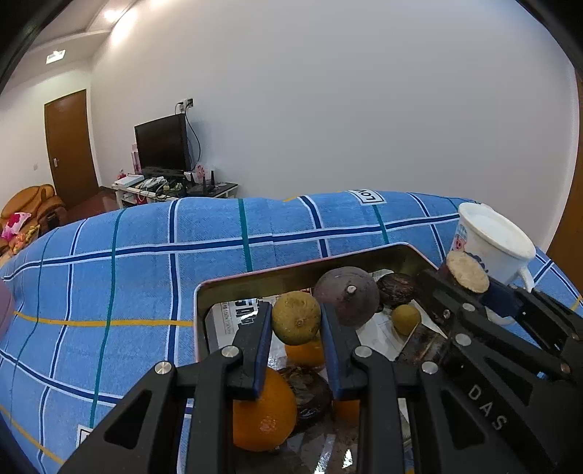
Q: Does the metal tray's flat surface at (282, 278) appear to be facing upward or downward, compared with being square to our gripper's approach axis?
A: down
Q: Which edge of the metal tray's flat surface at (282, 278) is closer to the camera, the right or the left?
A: left
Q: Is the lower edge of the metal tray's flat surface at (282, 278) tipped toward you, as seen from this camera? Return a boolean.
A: false
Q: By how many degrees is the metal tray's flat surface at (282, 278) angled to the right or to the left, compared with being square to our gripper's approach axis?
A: right by 21°
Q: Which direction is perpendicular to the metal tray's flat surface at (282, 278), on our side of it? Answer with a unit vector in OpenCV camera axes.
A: [0.31, 0.62, -0.72]
